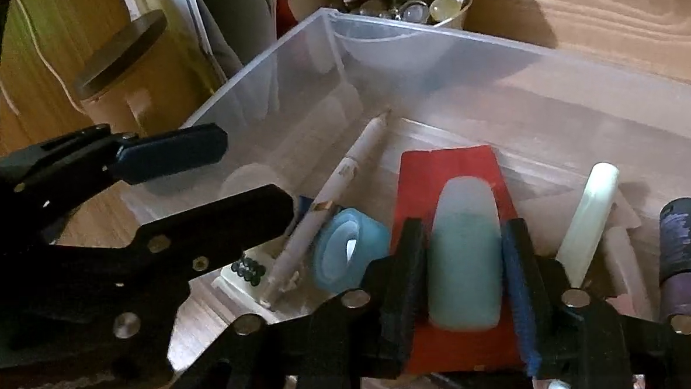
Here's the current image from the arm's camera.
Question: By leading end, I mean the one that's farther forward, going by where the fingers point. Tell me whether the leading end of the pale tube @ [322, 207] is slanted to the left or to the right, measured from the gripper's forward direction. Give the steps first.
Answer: Ends: upper [388, 111]; lower [262, 304]
Axis, lower to upper (right, down, forward): (0.47, -0.72, 0.51)
Fingers: (0.29, -0.39, 0.87)
Result: to the right

